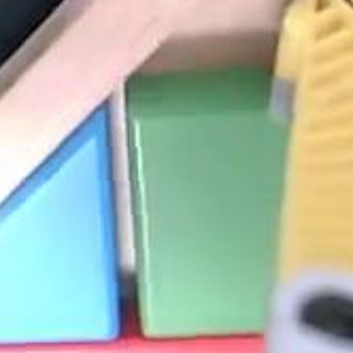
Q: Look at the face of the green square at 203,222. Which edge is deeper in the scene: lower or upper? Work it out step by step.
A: Normal (right, down, forward): (0.08, 0.57, -0.82)
Result: lower
